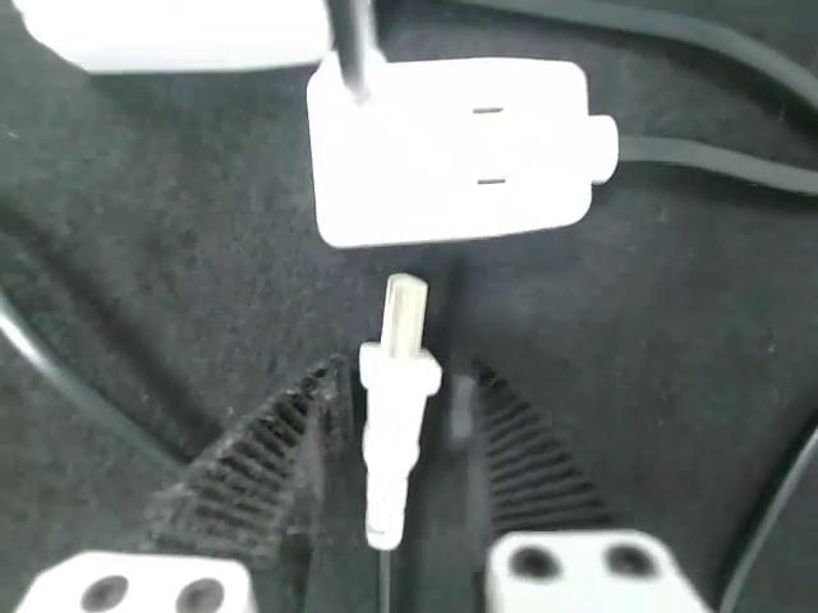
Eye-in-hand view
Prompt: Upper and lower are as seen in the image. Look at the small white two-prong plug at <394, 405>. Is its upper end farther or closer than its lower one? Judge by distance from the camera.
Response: closer

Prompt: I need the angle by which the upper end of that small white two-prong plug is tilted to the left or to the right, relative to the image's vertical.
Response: 5° right

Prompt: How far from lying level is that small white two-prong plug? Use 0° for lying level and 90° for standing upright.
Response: 4°

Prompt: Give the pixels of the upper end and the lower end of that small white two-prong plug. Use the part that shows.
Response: <404, 273> and <382, 550>

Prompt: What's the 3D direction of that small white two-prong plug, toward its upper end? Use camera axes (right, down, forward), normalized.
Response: (0.08, -0.97, -0.22)

